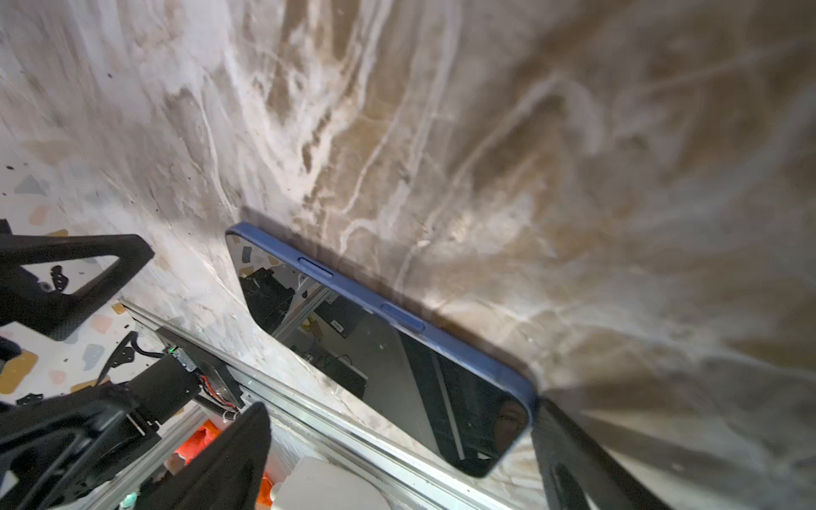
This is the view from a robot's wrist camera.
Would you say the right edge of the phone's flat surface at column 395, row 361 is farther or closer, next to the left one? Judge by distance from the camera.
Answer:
Closer
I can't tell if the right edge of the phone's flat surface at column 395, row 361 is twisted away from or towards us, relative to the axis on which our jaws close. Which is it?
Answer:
Towards
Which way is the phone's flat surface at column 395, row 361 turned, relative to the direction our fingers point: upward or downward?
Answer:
Down
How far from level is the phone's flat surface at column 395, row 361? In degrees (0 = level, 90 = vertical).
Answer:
1°
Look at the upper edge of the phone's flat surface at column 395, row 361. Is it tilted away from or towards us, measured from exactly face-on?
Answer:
Towards
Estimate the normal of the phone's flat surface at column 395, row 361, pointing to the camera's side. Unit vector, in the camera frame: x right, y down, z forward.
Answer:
(-0.49, 0.51, -0.71)
